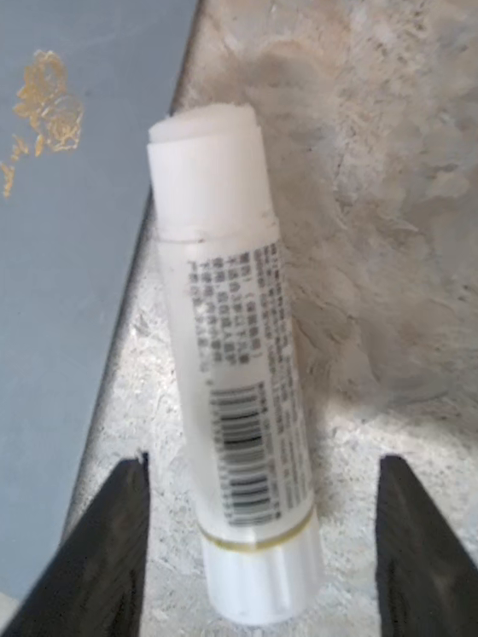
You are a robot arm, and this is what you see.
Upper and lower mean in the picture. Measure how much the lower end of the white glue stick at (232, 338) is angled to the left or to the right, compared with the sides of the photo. To the right by 8 degrees.
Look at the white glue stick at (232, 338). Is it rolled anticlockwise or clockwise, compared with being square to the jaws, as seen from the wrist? Anticlockwise.
